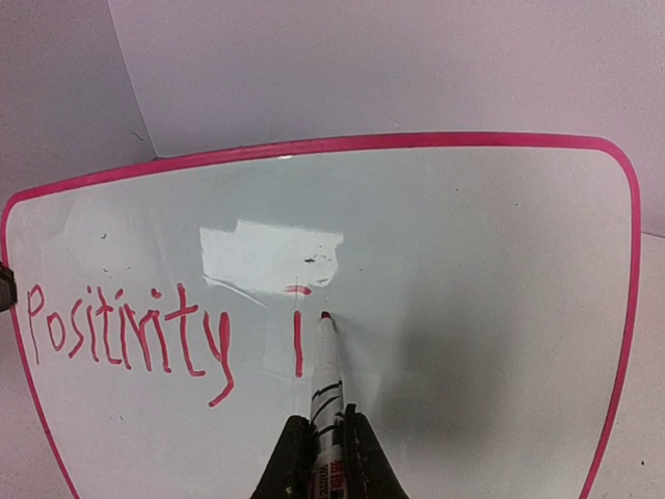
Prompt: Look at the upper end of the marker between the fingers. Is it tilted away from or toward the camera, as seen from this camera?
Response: Away from the camera.

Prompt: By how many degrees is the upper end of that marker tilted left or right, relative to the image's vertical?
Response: Left by 1°.

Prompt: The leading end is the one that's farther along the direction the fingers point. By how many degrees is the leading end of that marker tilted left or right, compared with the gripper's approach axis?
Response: 0°.

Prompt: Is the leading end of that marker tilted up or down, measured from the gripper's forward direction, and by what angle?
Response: Down by 12°.

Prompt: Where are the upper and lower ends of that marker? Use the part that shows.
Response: x=326, y=312 and x=328, y=498

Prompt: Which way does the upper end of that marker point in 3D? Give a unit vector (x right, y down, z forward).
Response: (-0.02, -0.25, 0.97)

